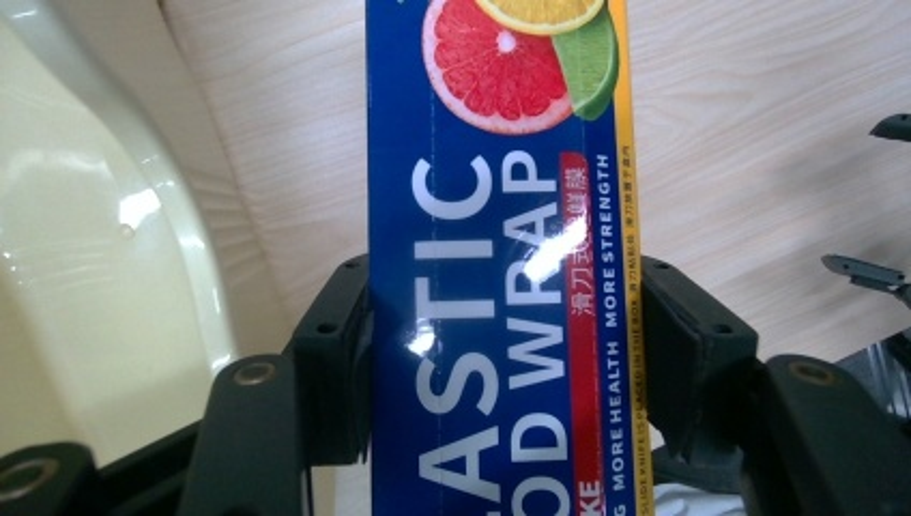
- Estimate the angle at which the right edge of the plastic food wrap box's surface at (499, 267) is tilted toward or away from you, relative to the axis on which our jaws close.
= 3 deg away
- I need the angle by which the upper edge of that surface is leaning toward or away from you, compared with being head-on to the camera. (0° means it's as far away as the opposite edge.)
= 4 deg away
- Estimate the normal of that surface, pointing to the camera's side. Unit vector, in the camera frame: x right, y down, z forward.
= [0.05, -0.09, -1.00]
